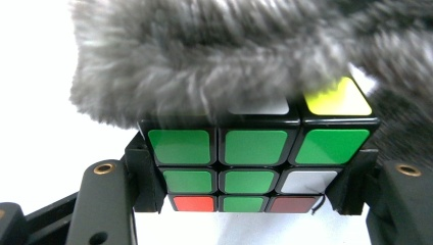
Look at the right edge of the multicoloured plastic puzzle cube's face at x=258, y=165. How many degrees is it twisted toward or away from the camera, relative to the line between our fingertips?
2° toward
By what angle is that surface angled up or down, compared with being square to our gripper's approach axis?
25° down
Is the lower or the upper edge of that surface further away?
lower
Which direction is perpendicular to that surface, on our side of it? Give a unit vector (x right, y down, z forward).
x=-0.03, y=0.69, z=-0.72
